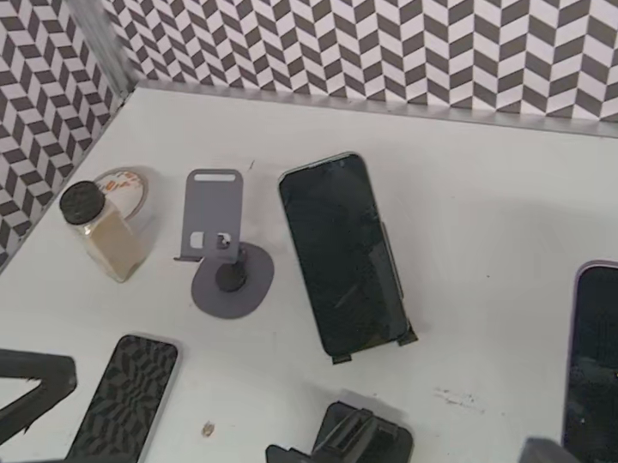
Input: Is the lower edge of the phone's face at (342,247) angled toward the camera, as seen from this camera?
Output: no
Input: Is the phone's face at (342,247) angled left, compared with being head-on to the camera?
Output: no
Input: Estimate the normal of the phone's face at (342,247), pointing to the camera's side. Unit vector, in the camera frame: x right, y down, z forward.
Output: [0.11, 0.29, -0.95]
